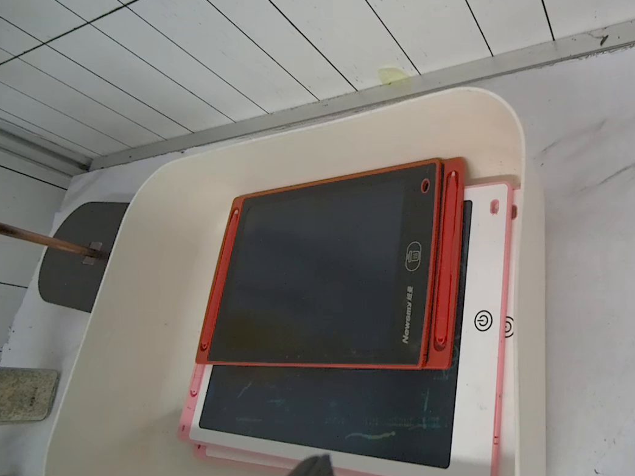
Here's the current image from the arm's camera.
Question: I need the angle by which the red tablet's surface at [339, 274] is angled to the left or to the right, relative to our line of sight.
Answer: Left by 44 deg.

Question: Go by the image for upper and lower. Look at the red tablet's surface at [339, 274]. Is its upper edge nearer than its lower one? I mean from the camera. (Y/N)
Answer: N

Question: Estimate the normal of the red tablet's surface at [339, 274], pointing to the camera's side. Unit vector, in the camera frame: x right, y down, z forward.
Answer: [-0.69, -0.33, -0.65]

